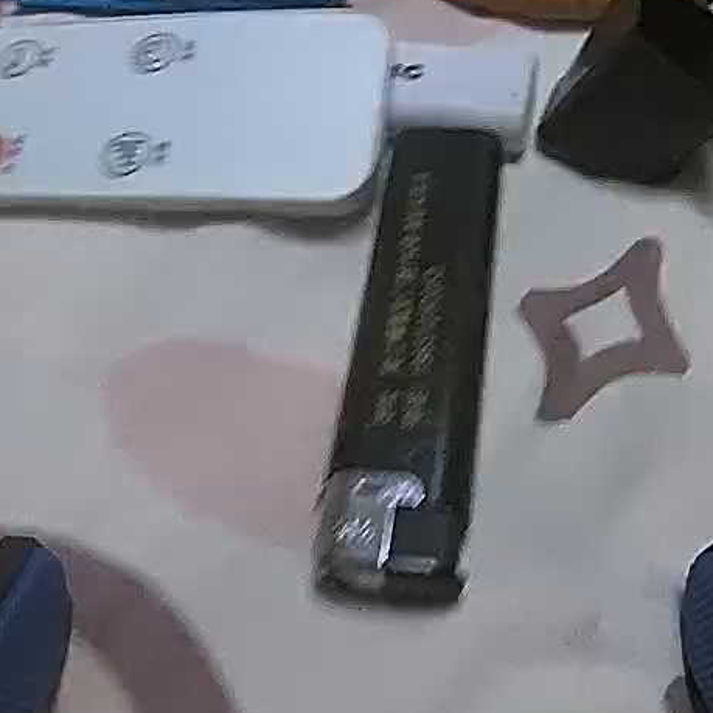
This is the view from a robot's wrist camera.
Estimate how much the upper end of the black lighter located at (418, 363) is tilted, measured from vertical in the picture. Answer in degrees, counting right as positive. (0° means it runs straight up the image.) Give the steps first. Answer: Ends: upper (447, 125); lower (388, 602)
Result: 7
